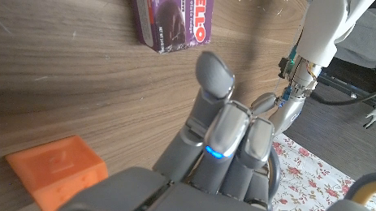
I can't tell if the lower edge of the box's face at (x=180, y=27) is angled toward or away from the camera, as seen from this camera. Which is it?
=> Away.
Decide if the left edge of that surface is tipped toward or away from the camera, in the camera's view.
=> Toward.
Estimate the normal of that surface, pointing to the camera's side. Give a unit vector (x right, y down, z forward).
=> (0.70, 0.40, -0.60)
